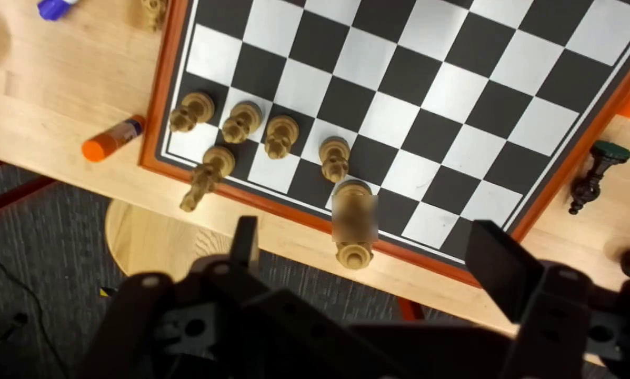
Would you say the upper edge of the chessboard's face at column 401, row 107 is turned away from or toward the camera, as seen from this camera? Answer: Toward.
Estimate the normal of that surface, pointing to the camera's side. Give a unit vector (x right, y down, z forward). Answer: (-0.06, 0.39, -0.92)
